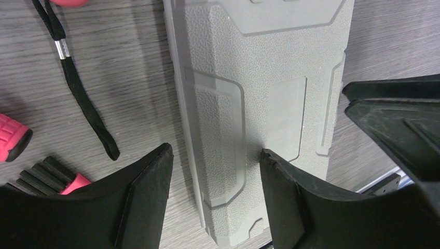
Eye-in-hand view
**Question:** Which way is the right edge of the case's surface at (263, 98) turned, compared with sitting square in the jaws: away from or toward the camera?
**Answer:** Away.

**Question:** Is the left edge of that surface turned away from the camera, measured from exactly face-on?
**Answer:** Nope.

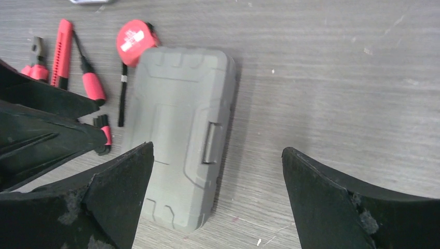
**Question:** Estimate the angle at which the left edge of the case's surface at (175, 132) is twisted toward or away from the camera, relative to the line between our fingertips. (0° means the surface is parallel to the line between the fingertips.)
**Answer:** 21° away.

